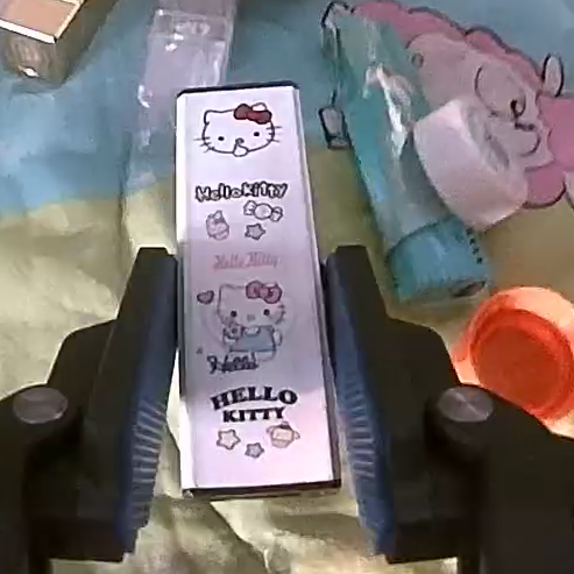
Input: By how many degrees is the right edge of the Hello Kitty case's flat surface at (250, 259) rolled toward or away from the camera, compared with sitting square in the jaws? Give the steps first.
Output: Normal (right, down, forward): x=0.02, y=-0.36, z=-0.93
Line between the fingertips: x=1.00, y=0.00, z=0.06
Result: 2 degrees toward
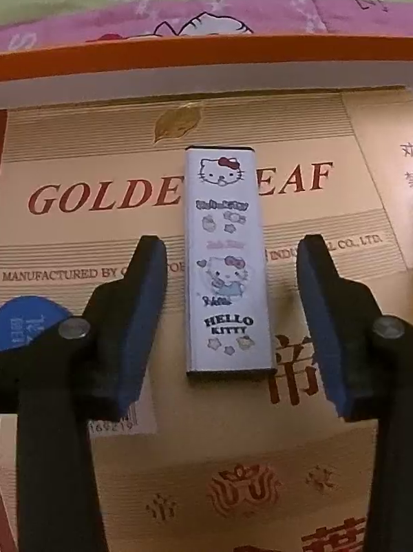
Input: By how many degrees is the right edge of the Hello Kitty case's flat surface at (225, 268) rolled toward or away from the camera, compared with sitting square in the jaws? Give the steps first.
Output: Normal (right, down, forward): x=0.07, y=-0.36, z=-0.93
Line between the fingertips: x=1.00, y=0.01, z=-0.05
Result: 6 degrees away
